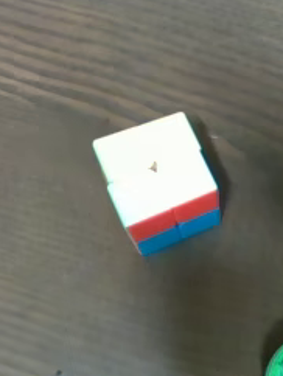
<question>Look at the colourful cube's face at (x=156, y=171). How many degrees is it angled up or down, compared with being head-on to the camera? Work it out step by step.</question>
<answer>Normal (right, down, forward): [-0.12, -0.41, -0.91]
Result: 26 degrees up.</answer>
